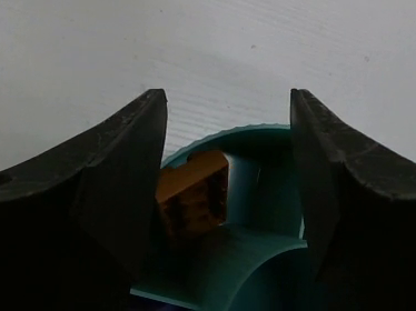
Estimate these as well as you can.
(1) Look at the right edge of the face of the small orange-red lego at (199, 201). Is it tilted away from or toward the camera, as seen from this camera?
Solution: Away from the camera
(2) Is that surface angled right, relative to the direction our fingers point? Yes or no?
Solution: Yes
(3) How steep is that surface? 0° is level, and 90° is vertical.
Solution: 54°
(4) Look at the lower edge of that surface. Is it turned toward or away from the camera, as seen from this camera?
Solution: Away from the camera
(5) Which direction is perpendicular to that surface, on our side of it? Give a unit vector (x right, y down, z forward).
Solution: [0.47, 0.68, -0.57]
